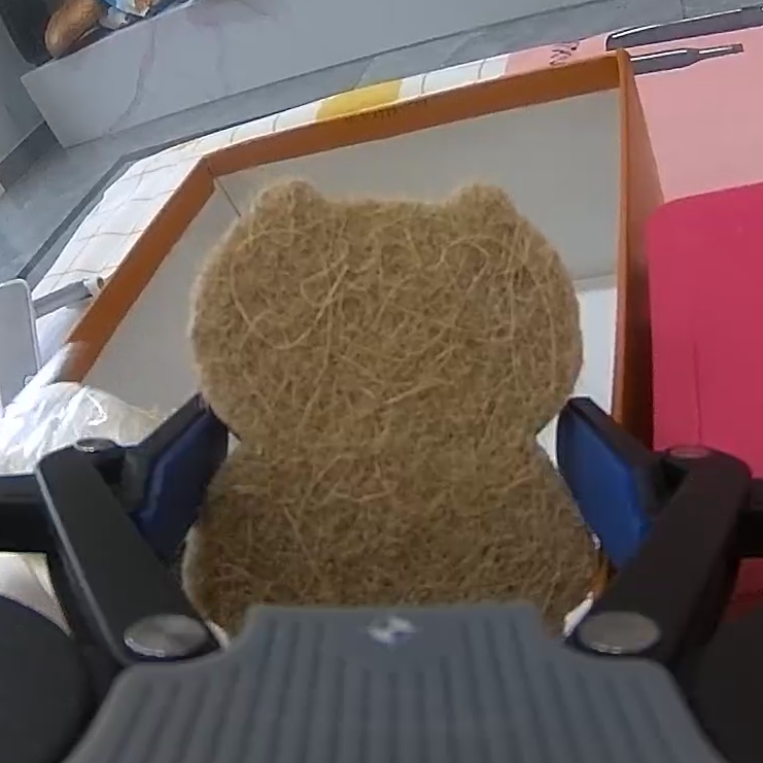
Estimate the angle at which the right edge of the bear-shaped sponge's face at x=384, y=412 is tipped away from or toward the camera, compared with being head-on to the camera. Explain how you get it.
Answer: Normal (right, down, forward): x=-0.06, y=-0.01, z=-1.00
Result: 3° toward the camera
